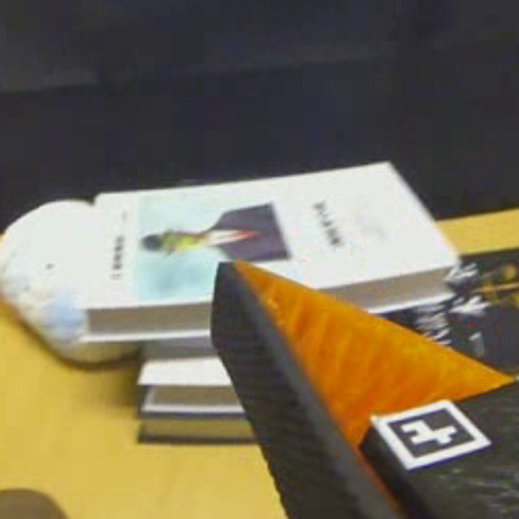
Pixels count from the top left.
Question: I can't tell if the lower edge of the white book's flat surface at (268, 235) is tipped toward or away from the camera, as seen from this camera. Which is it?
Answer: toward

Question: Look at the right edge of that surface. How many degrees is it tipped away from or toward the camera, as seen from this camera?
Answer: toward by 2 deg

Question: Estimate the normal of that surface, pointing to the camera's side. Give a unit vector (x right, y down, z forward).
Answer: x=-0.02, y=-0.81, z=-0.59

